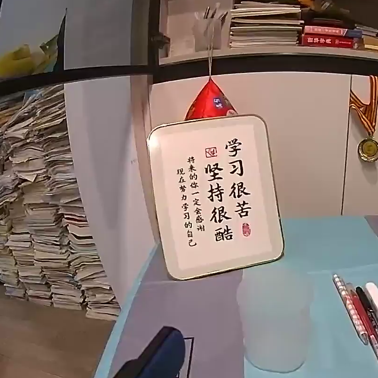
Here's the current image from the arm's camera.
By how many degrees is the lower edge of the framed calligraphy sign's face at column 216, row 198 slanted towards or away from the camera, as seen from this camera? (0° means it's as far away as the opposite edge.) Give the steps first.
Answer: Normal (right, down, forward): x=-0.02, y=-0.11, z=-0.99
Result: 5° towards
